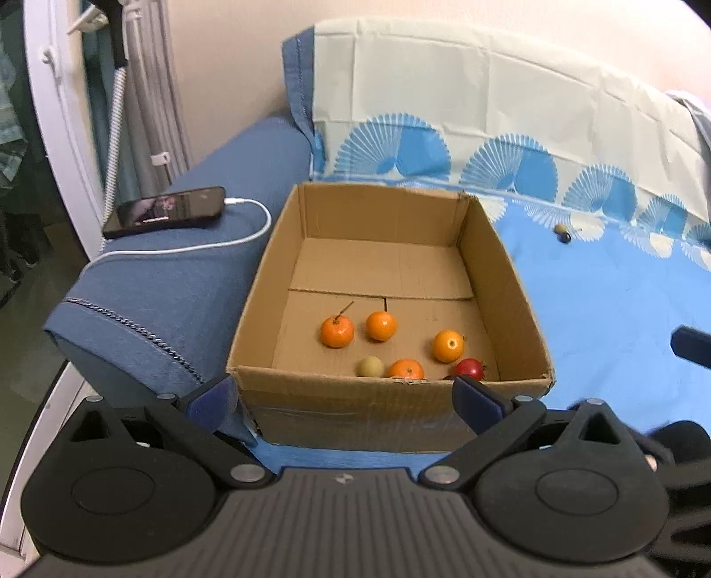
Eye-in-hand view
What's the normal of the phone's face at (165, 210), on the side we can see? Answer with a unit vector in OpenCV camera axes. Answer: (0.08, -0.71, -0.70)
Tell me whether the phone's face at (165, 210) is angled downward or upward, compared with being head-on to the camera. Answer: Up
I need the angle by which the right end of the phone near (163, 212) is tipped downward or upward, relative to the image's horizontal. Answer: 10 deg up
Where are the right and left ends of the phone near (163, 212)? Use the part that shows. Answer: (226, 202) and (102, 225)
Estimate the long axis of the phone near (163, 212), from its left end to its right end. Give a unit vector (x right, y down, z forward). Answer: (0.96, -0.12, 0.24)
